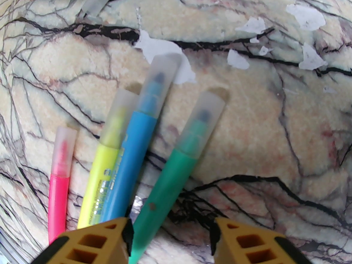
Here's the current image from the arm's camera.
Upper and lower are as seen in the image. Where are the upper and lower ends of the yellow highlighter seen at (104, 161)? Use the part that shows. (128, 91) and (85, 231)
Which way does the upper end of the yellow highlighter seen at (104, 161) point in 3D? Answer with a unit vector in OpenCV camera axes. x=0.34, y=-0.94, z=-0.02
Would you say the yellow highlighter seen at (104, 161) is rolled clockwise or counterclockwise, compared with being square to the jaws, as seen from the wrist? Clockwise.
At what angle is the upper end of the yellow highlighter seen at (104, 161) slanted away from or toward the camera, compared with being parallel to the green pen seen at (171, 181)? Toward by 2 degrees.
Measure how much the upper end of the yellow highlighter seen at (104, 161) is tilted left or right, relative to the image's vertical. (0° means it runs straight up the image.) Right by 17 degrees.
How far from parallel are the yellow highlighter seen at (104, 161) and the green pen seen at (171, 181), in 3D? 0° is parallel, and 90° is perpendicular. 8 degrees.
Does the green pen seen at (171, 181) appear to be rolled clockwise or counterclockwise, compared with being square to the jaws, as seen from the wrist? Clockwise.
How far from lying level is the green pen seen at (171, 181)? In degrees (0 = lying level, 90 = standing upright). 6 degrees.
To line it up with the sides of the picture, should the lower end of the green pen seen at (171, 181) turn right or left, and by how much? Turn it right by 28 degrees.
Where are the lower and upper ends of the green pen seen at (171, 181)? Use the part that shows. (125, 261) and (214, 94)
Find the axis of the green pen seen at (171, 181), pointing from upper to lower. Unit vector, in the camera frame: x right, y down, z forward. x=-0.45, y=0.89, z=-0.05
